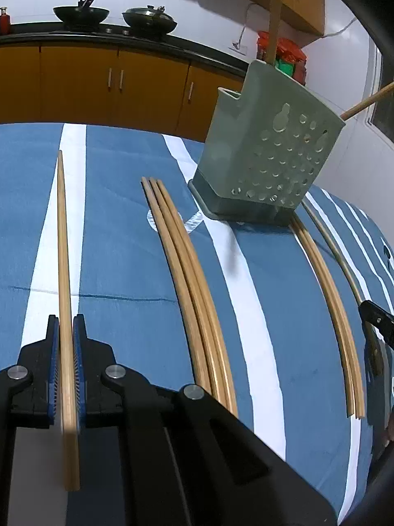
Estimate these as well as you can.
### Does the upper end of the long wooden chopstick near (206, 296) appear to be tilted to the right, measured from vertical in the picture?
no

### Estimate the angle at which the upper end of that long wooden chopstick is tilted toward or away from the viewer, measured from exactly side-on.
32 degrees away

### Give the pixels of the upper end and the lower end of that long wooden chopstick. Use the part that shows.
(158, 179) and (233, 417)

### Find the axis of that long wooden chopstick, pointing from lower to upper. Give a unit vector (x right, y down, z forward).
x=-0.31, y=-0.78, z=0.54

